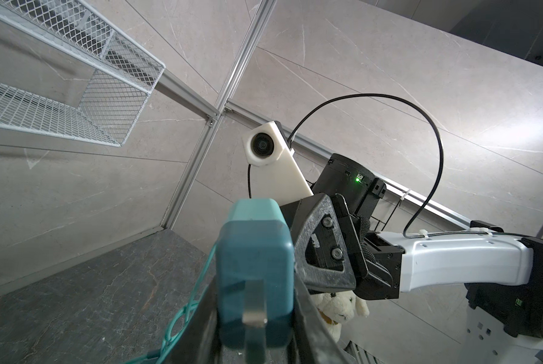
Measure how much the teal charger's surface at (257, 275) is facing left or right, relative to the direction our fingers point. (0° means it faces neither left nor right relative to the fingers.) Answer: left by 2°
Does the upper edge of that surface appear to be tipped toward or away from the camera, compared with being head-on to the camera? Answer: toward
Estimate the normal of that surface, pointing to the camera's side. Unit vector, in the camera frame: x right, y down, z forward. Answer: [0.06, 0.17, -0.98]
